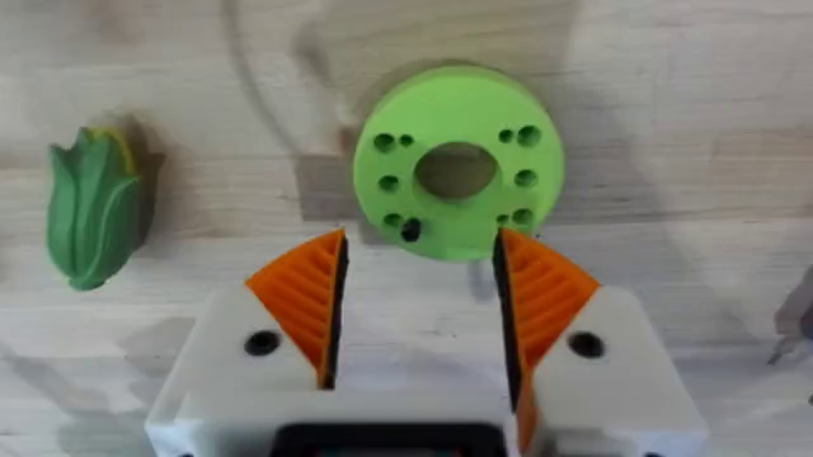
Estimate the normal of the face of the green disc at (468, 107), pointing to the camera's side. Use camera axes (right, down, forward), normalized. (-0.07, 0.56, -0.83)
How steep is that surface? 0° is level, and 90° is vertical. 0°.
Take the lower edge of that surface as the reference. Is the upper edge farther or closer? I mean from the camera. Closer.
